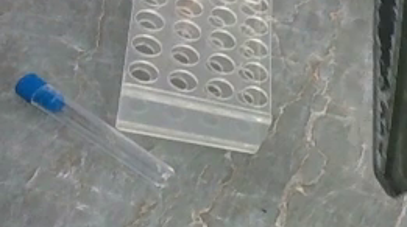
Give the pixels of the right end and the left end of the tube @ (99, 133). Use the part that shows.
(168, 179) and (20, 80)

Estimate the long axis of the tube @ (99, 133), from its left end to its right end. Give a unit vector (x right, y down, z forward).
x=0.78, y=0.60, z=-0.18

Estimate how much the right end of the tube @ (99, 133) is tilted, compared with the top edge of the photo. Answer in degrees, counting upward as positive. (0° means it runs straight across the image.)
-34

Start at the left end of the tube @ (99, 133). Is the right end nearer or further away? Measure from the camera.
nearer

